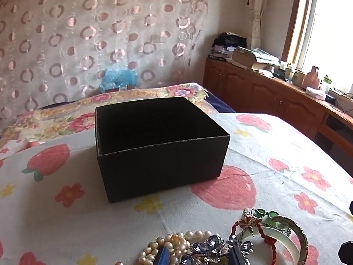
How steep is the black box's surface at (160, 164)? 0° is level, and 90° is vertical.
89°

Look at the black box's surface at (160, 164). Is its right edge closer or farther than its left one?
Farther

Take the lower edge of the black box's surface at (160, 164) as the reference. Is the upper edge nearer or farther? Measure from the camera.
Nearer

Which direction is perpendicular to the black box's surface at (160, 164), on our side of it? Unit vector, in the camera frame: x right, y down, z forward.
x=0.36, y=0.46, z=-0.81

